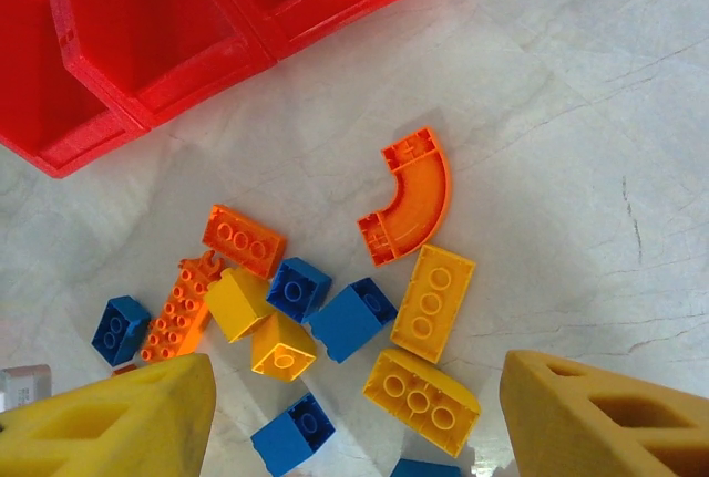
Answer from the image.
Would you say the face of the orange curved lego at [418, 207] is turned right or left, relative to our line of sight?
Left.
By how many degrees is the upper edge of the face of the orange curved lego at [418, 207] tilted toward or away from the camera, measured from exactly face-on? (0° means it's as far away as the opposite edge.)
Toward by 2°.
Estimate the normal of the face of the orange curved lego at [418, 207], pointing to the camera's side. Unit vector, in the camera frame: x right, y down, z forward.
x=-0.38, y=0.09, z=-0.92
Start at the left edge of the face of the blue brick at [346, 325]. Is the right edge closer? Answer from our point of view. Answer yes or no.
Yes.
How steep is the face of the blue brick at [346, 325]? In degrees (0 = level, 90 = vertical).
1°.
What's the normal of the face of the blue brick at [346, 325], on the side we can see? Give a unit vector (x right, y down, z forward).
x=-0.40, y=0.09, z=-0.91
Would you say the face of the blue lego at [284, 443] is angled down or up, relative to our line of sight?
Down.
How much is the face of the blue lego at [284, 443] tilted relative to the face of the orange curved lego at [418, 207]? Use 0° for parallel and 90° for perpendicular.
2°.
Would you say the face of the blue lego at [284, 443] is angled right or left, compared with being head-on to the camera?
Left.
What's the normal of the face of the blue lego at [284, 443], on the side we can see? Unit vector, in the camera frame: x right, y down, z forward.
x=-0.40, y=0.07, z=-0.91
